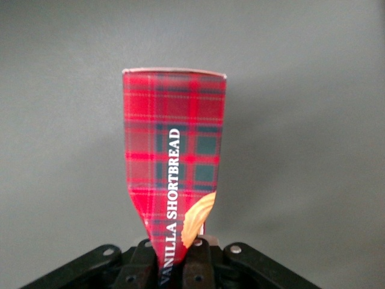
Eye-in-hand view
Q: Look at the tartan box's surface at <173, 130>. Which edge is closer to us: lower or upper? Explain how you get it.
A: Normal (right, down, forward): (0.13, 0.27, -0.95)
Result: The upper edge.
